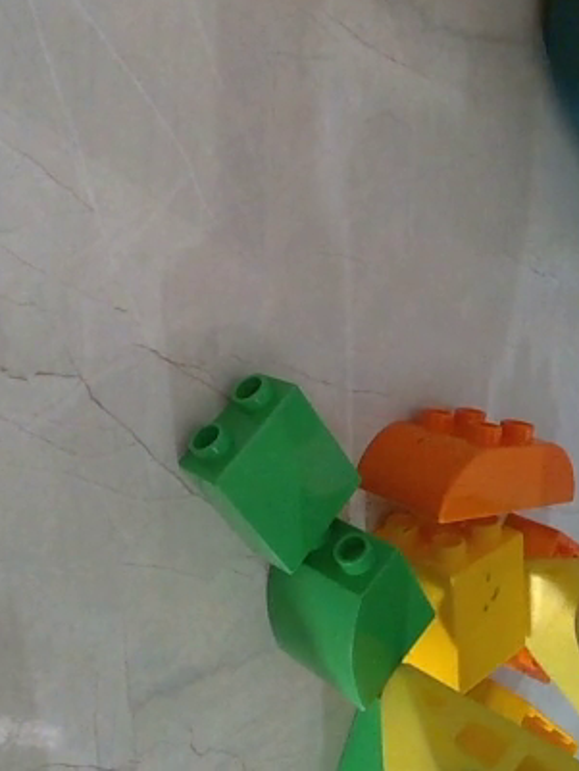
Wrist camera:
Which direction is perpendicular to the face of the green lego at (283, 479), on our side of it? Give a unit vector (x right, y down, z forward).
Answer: [0.66, 0.20, -0.73]
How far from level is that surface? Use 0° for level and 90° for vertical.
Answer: 0°
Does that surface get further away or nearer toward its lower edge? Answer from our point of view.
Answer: further away
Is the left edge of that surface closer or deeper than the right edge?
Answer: closer
